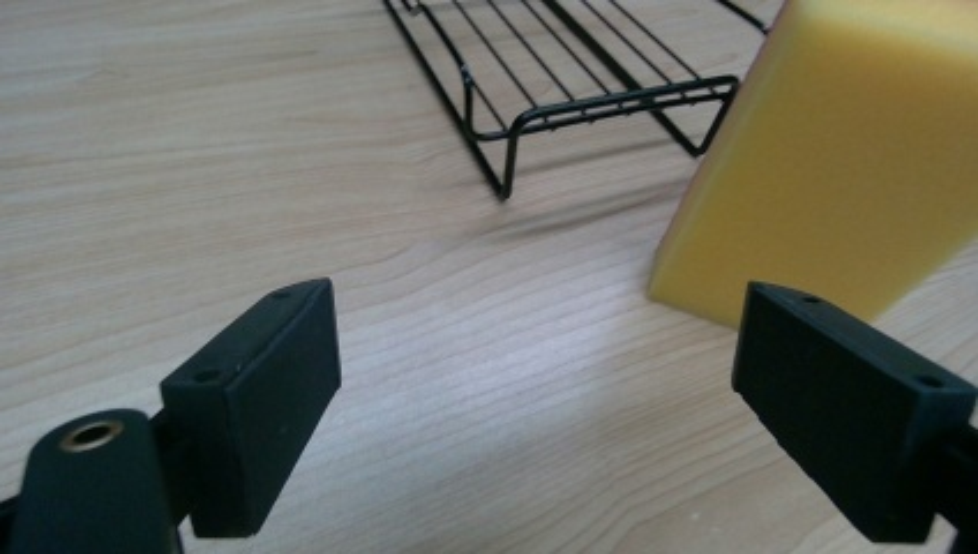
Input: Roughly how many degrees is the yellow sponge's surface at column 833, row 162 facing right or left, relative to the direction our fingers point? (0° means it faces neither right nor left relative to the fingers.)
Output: 25° left
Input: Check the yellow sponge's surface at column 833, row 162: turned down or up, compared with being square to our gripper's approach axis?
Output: down
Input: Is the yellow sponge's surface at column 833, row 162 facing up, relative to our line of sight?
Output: no
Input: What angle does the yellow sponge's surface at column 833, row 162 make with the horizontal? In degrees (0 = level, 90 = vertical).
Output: 89°
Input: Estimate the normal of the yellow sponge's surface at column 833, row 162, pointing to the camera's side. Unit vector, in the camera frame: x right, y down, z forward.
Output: [-0.36, 0.71, -0.60]
